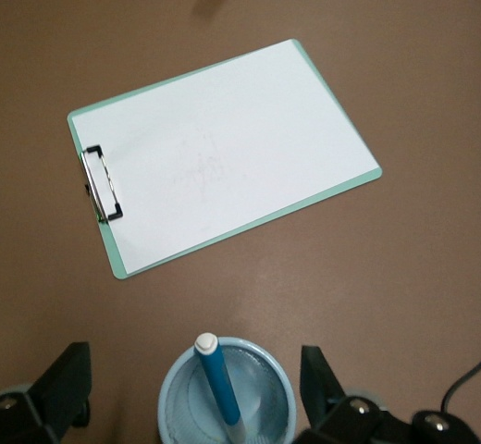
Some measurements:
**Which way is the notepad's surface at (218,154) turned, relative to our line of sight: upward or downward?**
up

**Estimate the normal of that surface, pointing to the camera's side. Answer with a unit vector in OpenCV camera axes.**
x=0.03, y=-0.36, z=-0.93

